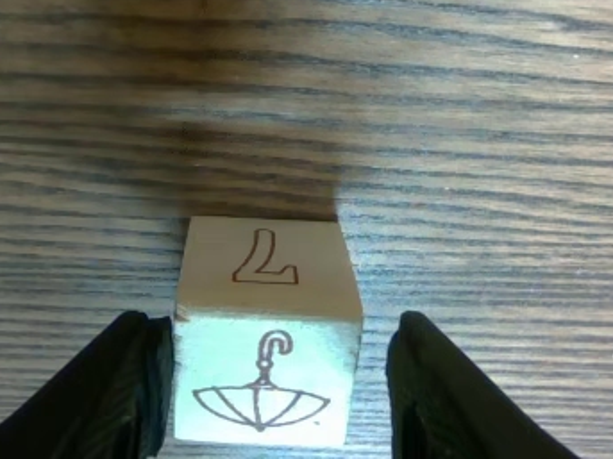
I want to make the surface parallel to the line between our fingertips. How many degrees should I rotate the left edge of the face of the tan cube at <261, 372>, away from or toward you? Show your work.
Normal (right, down, forward): [0.12, 0.44, -0.89]
Line between the fingertips: [1.00, 0.00, 0.08]
Result: turn it 2 degrees away from me
